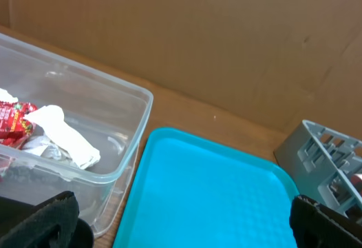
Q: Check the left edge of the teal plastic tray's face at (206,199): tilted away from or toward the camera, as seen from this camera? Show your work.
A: Normal (right, down, forward): (0.34, -0.78, -0.53)
Result: toward
